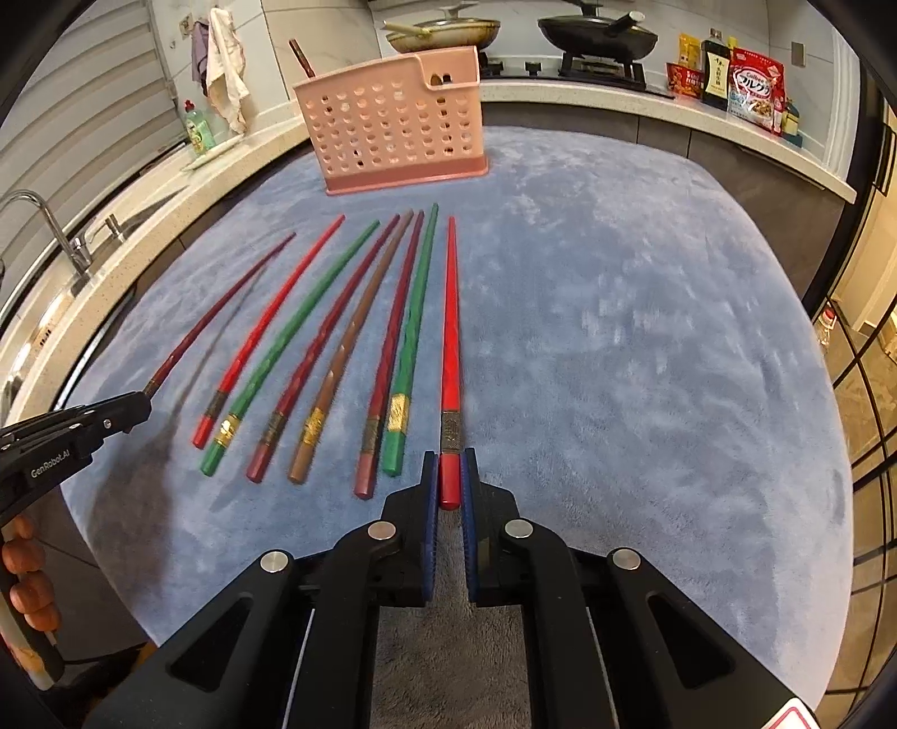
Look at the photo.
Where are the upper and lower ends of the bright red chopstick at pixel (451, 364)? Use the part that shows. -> (452, 217) and (449, 511)
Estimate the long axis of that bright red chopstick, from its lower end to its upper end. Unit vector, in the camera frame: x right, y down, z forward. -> (0.01, -0.78, 0.62)
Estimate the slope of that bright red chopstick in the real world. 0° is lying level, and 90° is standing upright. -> 1 degree
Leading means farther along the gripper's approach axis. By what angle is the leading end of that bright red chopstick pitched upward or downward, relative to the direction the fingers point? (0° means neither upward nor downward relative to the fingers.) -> 39 degrees upward
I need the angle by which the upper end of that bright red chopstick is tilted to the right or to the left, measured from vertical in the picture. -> 0 degrees
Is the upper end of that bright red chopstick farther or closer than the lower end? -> Farther
